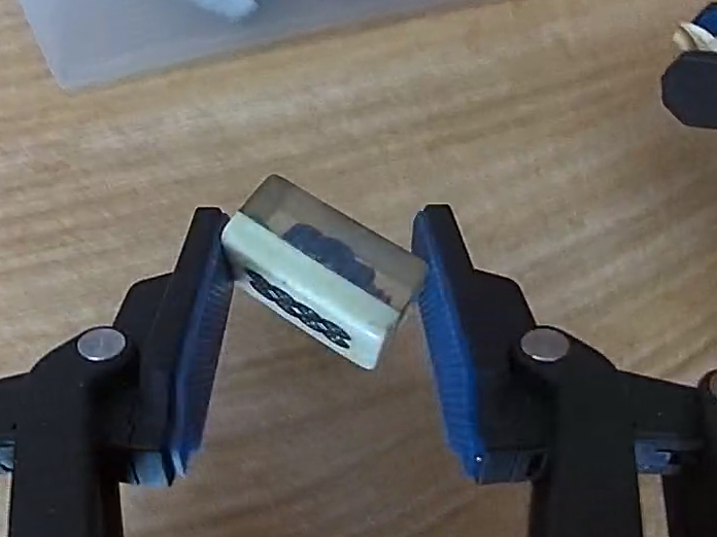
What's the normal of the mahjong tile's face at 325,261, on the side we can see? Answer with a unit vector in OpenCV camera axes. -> [0.06, -0.40, -0.91]
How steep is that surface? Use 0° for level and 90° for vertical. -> 3°
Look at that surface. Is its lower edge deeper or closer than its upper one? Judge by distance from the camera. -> closer
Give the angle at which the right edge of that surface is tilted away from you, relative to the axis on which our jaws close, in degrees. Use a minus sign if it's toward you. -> 0
